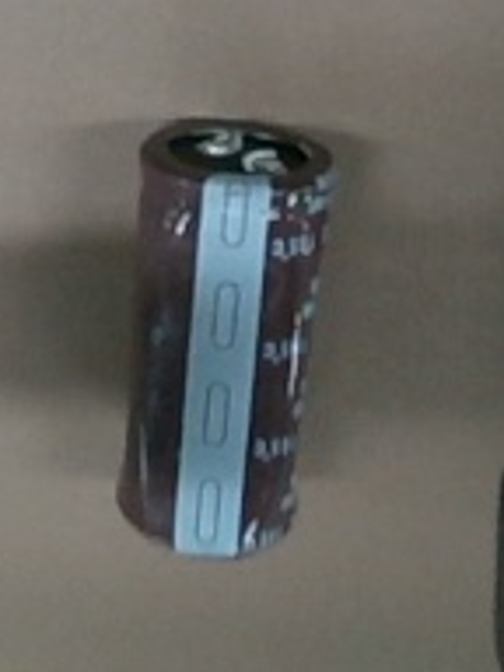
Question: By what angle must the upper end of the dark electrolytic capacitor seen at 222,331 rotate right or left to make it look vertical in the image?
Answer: turn it 4 deg left

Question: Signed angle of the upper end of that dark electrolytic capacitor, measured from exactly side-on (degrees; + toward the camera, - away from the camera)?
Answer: 25

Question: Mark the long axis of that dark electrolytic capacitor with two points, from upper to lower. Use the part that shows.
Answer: 235,122 and 208,553

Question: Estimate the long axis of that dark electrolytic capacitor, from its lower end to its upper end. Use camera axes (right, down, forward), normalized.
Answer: x=0.07, y=-0.90, z=-0.42

